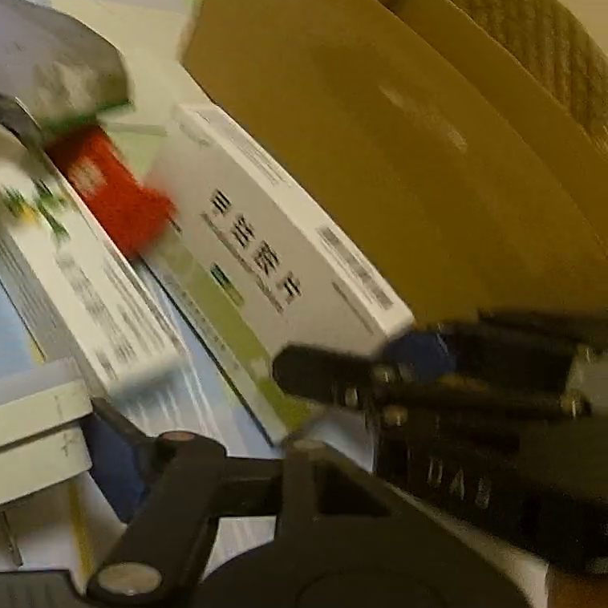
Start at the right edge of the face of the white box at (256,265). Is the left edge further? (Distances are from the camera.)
yes
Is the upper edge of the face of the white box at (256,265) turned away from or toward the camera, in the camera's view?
toward
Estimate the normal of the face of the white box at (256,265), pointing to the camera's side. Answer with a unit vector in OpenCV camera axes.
x=-0.57, y=0.22, z=-0.80
